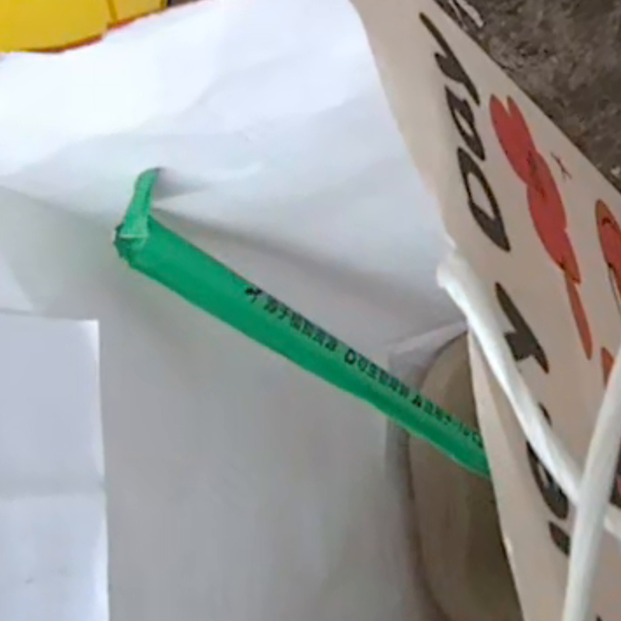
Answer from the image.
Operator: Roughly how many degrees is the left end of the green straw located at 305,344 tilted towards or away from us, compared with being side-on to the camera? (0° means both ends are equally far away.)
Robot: 40 degrees towards
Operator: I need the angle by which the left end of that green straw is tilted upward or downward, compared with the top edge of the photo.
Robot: 32 degrees up
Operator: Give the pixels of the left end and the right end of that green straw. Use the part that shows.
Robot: 109,223 and 494,461
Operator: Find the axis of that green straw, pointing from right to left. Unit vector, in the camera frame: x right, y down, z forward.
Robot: x=-0.67, y=-0.41, z=-0.62
